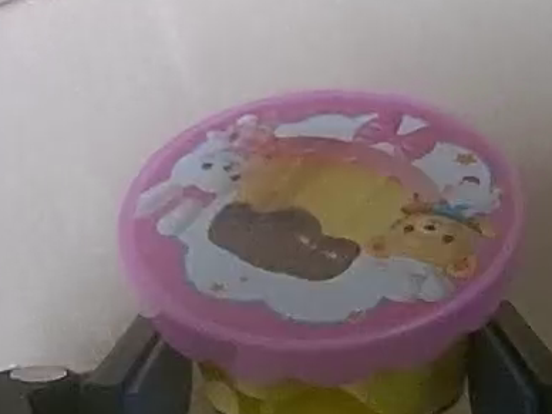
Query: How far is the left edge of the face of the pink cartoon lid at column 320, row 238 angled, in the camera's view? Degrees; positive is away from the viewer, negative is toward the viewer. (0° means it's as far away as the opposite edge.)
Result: 4
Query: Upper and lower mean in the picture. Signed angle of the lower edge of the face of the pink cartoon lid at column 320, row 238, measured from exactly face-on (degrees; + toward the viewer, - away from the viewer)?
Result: 45
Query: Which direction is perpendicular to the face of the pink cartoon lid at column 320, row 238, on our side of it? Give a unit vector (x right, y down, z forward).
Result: x=-0.08, y=-0.72, z=-0.69
